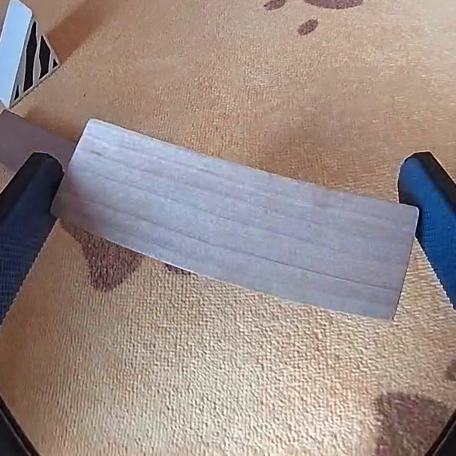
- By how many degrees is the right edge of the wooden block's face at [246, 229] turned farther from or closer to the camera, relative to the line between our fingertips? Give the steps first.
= Normal (right, down, forward): (-0.09, -0.11, -0.99)
Line between the fingertips: (1.00, 0.00, -0.01)
Result: 5 degrees closer to the camera
